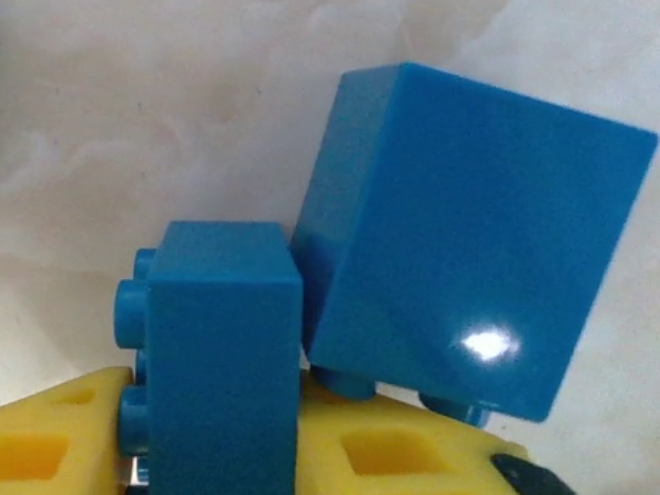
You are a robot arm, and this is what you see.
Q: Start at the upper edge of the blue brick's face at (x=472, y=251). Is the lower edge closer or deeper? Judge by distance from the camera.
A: Deeper.
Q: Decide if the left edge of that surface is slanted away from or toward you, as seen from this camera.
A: Toward.
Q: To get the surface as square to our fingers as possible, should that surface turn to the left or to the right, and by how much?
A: Turn it right by 3 degrees.
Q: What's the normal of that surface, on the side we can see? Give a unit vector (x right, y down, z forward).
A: [0.18, 0.24, -0.95]
